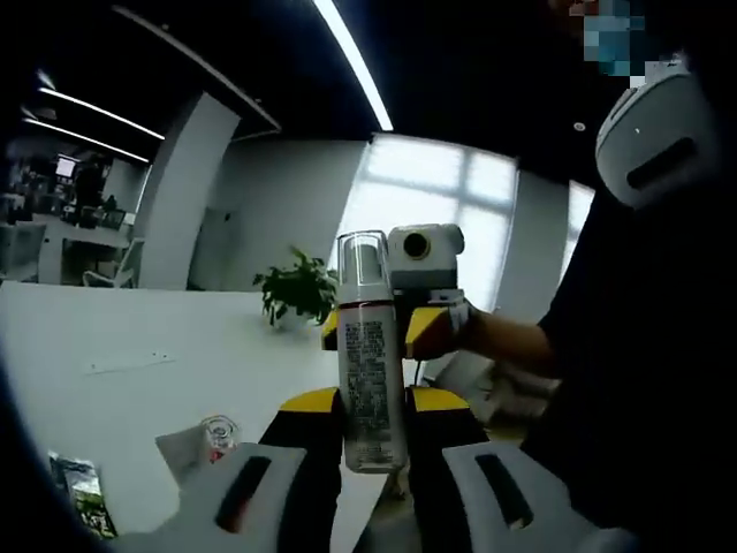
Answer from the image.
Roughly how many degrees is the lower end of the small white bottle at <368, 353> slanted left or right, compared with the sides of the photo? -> Right by 6°.
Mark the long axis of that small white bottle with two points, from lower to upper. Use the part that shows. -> <381, 473> and <358, 232>
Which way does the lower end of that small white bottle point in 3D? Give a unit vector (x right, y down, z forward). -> (0.09, 0.94, -0.34)
